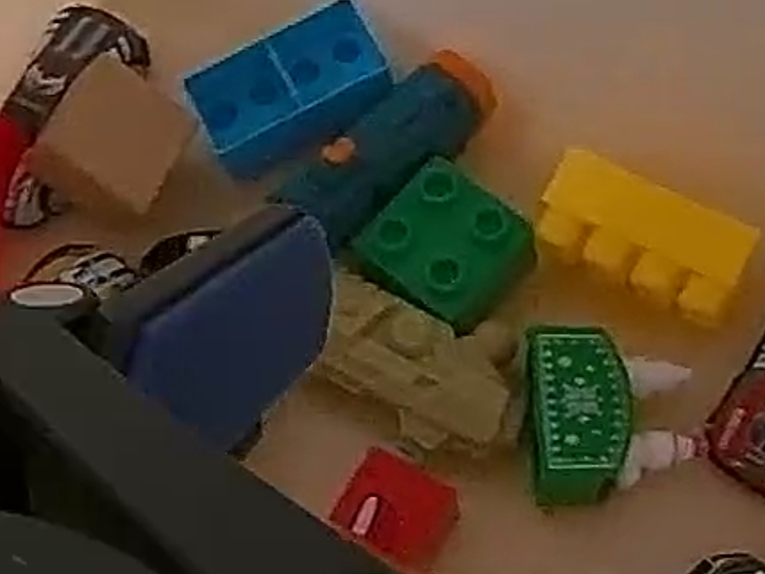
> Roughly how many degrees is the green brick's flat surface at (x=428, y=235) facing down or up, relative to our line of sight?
Up by 19 degrees.
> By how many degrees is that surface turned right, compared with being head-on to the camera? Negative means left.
-6
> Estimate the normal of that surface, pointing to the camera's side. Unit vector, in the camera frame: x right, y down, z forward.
(-0.13, -0.29, -0.95)
